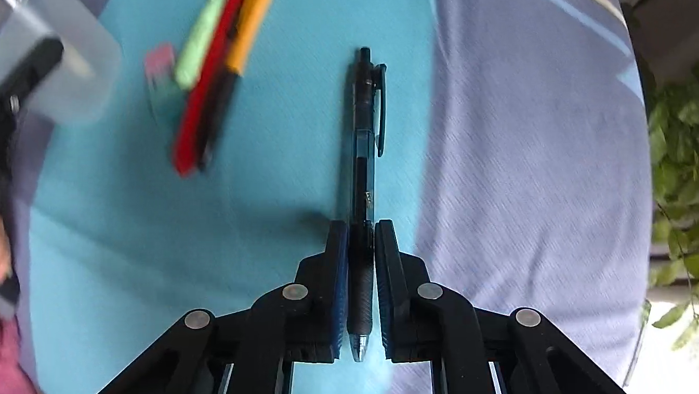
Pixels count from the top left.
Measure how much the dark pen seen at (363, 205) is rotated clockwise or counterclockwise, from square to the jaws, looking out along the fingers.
3° CW
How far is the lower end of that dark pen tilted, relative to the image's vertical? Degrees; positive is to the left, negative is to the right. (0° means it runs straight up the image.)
2
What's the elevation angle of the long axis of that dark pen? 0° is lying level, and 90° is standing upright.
6°
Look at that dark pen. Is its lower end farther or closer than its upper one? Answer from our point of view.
closer
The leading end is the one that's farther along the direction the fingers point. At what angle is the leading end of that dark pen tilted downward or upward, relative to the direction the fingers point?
54° up
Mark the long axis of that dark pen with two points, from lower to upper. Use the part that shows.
(357, 361) and (369, 48)
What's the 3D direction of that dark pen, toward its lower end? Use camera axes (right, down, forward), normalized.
(-0.05, 0.98, -0.22)
